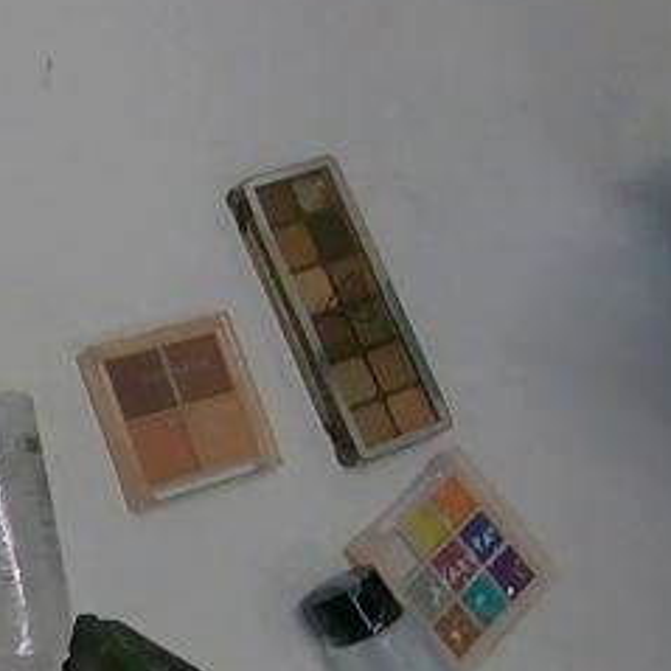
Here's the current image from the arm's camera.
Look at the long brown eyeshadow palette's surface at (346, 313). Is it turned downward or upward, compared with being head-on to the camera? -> Up.
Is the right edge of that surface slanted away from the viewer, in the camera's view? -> Yes.
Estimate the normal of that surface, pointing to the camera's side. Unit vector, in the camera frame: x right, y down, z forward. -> (0.57, -0.29, -0.77)
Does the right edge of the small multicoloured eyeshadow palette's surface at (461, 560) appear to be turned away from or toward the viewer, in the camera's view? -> Away.
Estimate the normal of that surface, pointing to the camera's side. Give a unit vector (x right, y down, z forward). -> (0.60, -0.32, -0.74)
